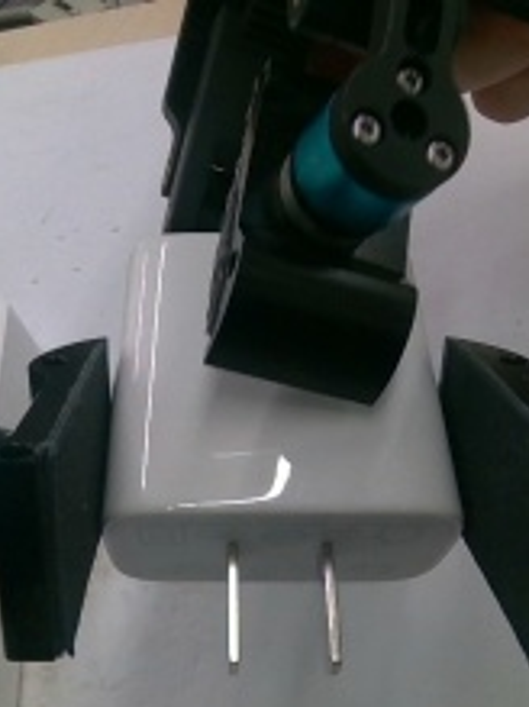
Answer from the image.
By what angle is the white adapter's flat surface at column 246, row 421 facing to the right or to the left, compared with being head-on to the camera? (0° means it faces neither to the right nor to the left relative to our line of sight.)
to the right by 5 deg
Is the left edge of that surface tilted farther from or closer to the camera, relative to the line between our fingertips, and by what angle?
closer to the camera by 2 deg
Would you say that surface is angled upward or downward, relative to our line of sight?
upward
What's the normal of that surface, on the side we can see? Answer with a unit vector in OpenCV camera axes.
(0.08, -0.67, -0.74)
